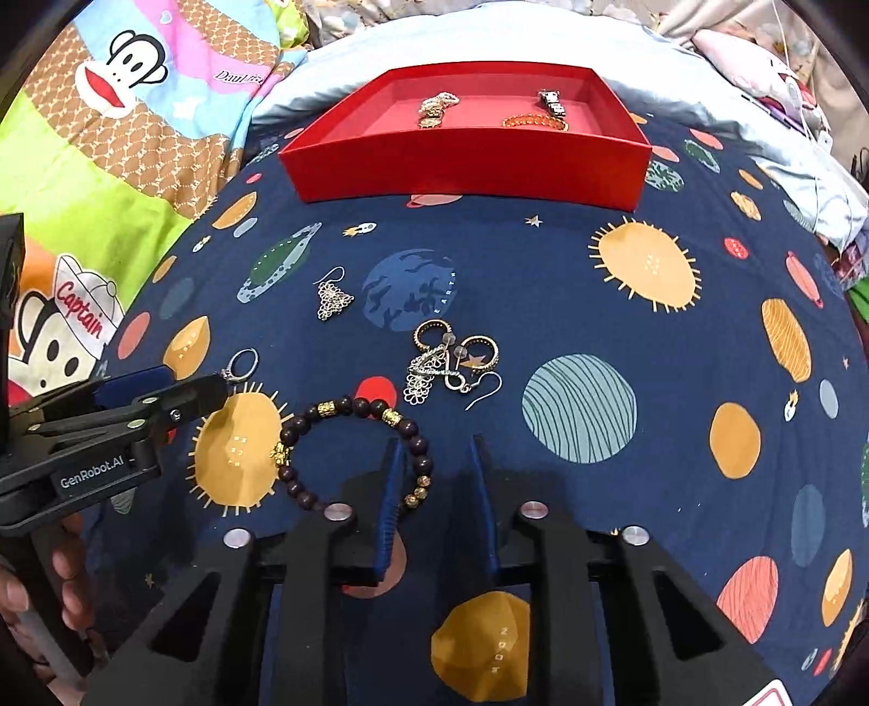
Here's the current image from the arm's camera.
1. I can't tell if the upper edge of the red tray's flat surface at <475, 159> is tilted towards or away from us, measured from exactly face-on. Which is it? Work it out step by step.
Normal (right, down, forward): x=-0.22, y=0.87, z=-0.43
Result: Towards
